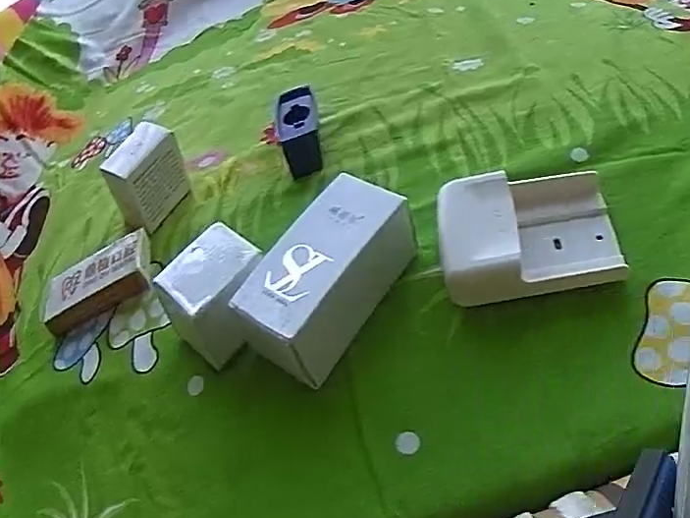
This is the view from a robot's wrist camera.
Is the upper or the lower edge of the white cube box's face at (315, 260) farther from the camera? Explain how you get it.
Normal (right, down, forward): x=-0.25, y=-0.66, z=-0.71
Result: Upper.
